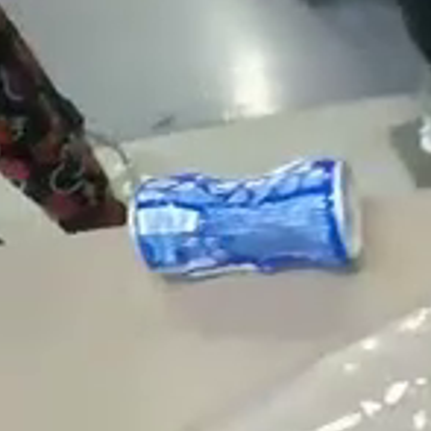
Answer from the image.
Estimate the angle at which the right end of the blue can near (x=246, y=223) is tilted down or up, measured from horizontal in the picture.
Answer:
5° up.
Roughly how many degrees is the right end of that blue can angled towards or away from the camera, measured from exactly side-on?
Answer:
21° towards the camera.
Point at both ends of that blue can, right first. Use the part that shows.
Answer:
(x=360, y=215) and (x=131, y=234)
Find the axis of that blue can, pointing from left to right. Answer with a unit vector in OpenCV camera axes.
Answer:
x=0.92, y=-0.10, z=-0.38
